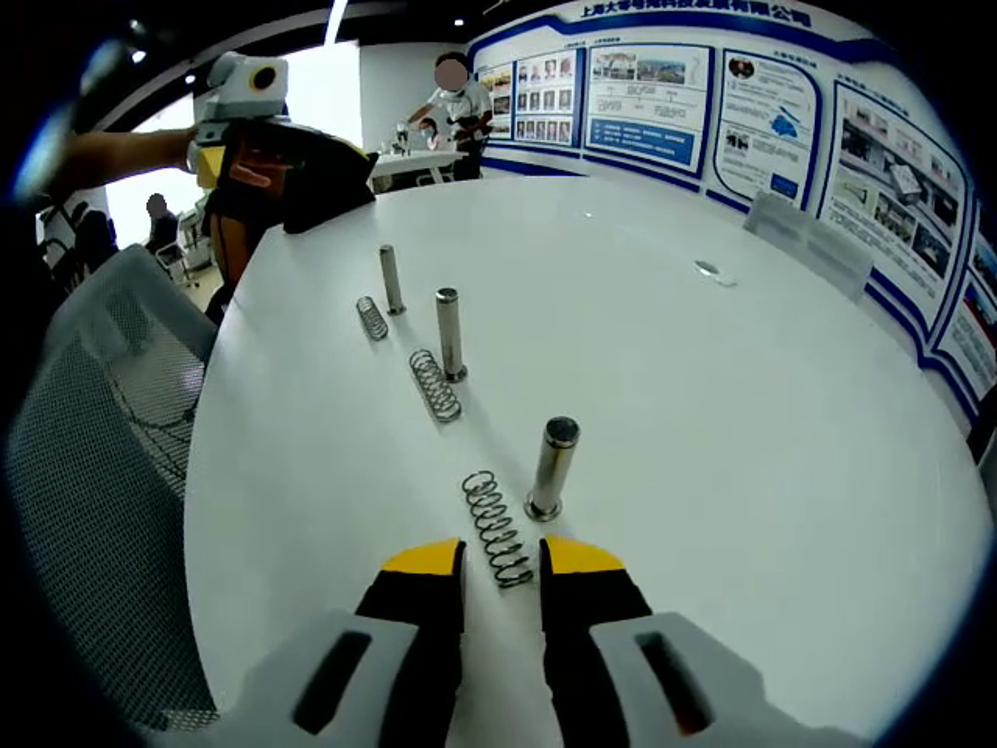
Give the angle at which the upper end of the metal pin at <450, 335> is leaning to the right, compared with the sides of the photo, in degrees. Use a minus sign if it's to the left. -5
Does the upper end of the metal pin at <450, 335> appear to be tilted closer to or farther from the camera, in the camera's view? closer to the camera
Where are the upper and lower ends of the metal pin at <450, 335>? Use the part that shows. <446, 288> and <455, 381>
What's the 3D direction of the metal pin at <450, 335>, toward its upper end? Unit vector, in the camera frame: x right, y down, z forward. (0.01, -0.73, -0.68)
